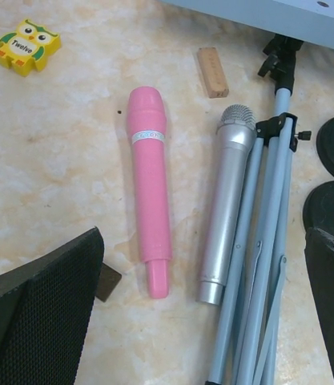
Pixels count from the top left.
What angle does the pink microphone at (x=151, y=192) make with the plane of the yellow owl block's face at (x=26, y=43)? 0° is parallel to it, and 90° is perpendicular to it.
4 degrees.
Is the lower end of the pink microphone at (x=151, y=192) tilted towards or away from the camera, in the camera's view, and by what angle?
Towards the camera by 19 degrees.
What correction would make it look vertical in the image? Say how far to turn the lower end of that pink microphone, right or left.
Turn it left by 4 degrees.
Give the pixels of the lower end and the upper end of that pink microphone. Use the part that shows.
(x=158, y=298) and (x=144, y=86)
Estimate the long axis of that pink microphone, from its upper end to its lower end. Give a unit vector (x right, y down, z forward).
[0.08, 0.95, -0.30]
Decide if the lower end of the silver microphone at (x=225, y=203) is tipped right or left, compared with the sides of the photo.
Left.
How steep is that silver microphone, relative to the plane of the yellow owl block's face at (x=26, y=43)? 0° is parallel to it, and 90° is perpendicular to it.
4 degrees.
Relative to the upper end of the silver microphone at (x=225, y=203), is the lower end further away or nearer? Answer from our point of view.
Nearer.
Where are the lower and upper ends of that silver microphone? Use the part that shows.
(x=209, y=303) and (x=240, y=105)
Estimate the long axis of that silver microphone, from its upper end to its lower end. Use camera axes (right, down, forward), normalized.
[-0.20, 0.92, -0.33]
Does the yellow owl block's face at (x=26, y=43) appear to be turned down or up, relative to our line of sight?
Up.
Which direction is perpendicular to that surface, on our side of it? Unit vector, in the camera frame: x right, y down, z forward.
[0.13, -0.38, -0.92]
